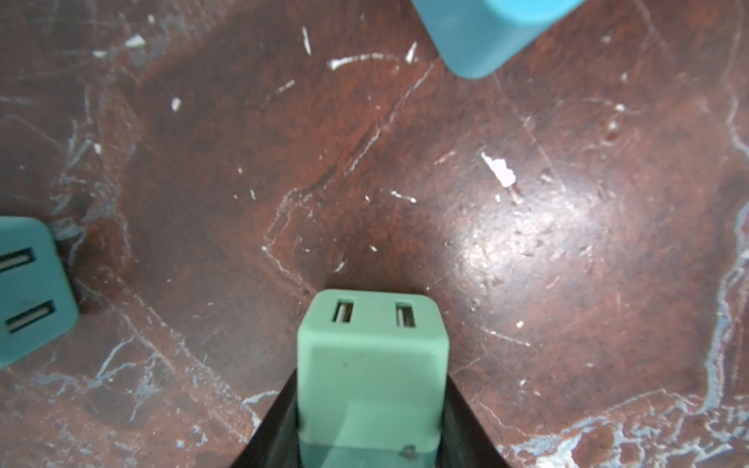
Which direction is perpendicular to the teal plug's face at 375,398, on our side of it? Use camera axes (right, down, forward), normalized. [-0.03, 0.13, -0.99]
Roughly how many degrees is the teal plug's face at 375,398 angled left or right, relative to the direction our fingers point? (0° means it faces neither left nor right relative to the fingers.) Left by 3 degrees.
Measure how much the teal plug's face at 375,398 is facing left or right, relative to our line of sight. Left by 2 degrees.
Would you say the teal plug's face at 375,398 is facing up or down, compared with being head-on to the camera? Down.
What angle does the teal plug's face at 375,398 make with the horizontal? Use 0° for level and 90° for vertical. 10 degrees.
